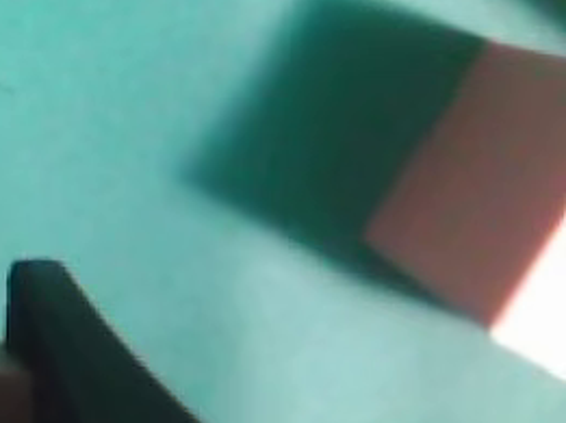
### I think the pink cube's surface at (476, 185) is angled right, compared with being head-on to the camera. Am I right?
no

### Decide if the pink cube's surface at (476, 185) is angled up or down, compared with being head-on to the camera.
up

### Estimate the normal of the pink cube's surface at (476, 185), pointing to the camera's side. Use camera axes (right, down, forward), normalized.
[-0.77, -0.44, -0.47]

